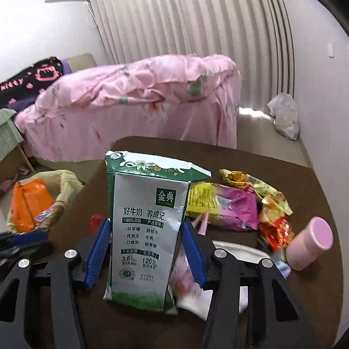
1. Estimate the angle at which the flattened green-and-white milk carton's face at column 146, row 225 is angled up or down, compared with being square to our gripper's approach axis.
up by 10°
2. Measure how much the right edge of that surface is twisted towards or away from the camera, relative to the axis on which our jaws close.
towards the camera by 4°
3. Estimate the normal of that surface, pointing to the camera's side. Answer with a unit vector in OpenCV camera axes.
[0.11, 0.05, -0.99]
